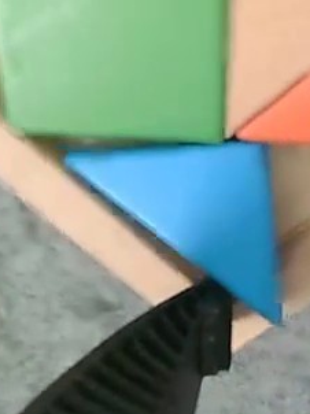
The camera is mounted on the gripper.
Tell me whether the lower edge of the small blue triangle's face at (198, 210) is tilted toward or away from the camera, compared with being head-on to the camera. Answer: away
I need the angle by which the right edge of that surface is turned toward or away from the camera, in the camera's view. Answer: toward by 7 degrees
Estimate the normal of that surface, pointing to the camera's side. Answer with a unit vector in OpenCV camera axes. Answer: x=-0.17, y=0.39, z=-0.91
